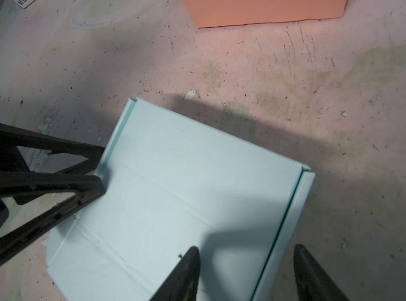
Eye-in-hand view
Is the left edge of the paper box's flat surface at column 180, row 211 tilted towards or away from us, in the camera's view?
Away
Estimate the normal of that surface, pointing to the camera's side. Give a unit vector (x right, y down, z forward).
x=-0.50, y=-0.26, z=-0.83
